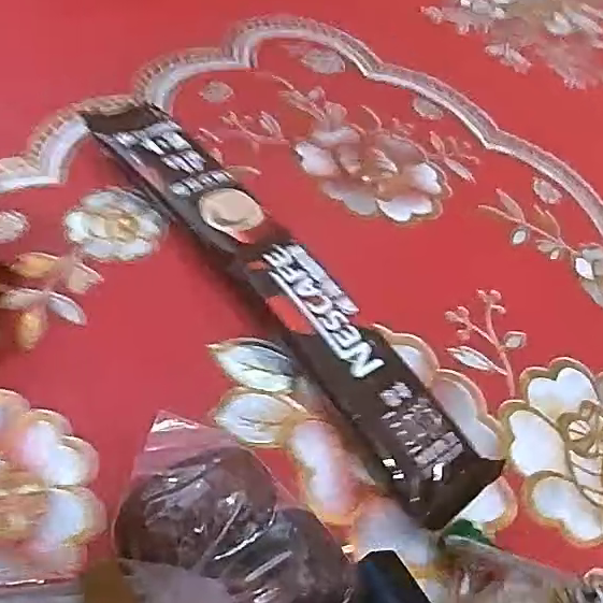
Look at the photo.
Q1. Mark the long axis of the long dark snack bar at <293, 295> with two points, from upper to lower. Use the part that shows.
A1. <105, 95> and <464, 509>

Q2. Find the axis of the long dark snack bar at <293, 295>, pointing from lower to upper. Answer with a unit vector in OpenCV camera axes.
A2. (-0.61, -0.70, 0.36)

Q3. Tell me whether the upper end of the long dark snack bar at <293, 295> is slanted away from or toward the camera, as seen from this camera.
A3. away

